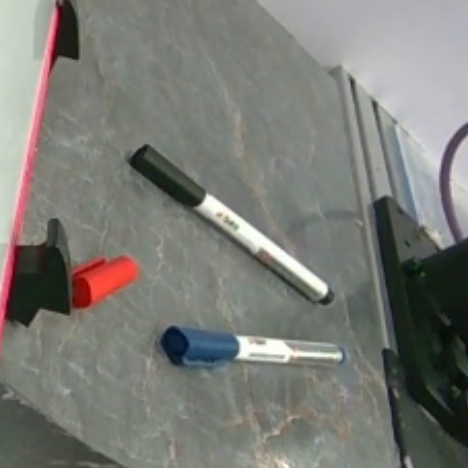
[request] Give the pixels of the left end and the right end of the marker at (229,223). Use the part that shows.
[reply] (135,151) and (331,301)
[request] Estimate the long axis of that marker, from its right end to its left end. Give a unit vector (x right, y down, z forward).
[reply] x=-0.61, y=-0.50, z=-0.61
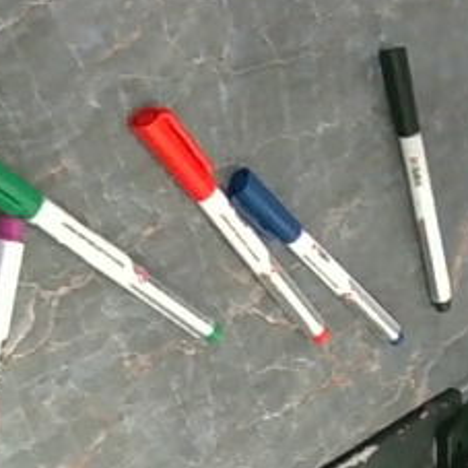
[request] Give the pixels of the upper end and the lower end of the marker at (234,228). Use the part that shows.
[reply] (142,108) and (323,344)
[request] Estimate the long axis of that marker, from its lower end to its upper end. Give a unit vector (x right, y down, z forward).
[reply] x=-0.48, y=-0.62, z=-0.62
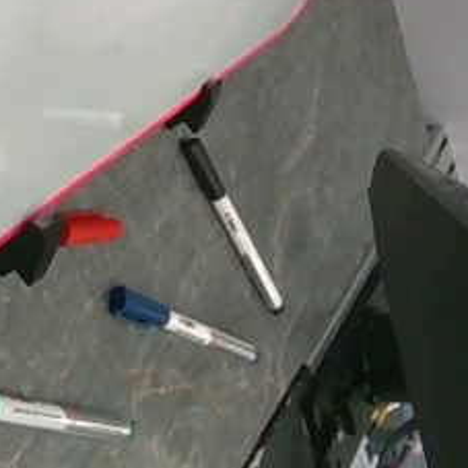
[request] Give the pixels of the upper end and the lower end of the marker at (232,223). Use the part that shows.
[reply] (185,138) and (280,312)
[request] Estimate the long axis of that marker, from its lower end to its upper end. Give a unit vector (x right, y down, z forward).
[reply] x=-0.38, y=-0.70, z=-0.61
